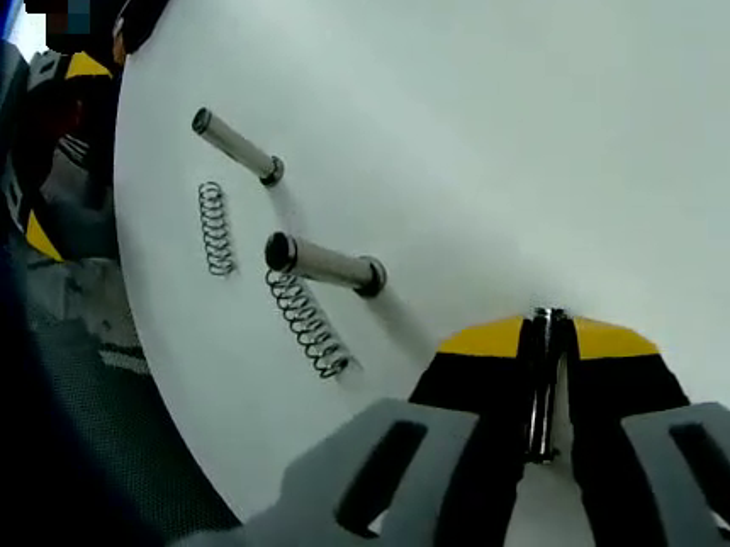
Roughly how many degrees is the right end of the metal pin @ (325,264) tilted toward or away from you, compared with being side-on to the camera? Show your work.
Ends: right (386,280); left (265,245)
Axis, left to right (right, down, forward): x=0.47, y=0.11, z=0.88
Result: 57 degrees away
